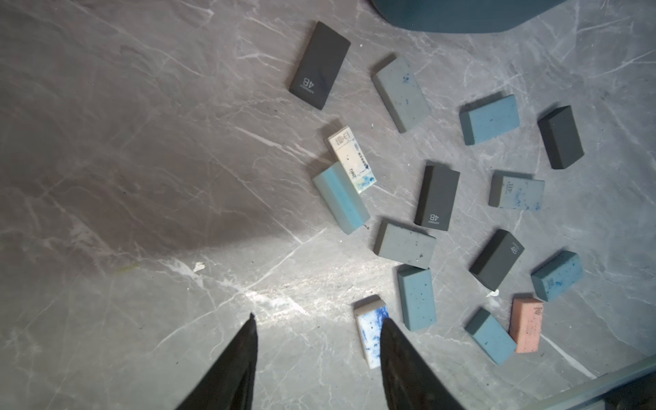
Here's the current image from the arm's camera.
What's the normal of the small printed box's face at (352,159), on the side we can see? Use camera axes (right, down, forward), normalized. x=0.21, y=0.12, z=-0.97
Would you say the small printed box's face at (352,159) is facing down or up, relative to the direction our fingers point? up
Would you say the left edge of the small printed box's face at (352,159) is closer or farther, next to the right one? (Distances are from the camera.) closer
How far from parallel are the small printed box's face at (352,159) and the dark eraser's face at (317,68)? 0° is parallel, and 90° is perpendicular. 2°
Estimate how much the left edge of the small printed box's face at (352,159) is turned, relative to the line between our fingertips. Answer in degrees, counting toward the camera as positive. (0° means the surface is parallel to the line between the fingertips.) 11
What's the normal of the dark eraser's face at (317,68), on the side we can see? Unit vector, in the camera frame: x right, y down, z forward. x=0.24, y=0.10, z=-0.97
